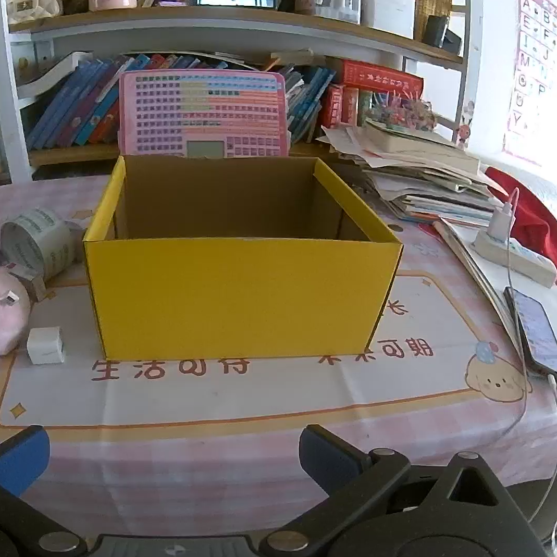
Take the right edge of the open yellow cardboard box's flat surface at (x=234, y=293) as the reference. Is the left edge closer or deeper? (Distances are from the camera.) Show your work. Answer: Normal (right, down, forward): x=0.22, y=0.57, z=-0.79
Result: closer
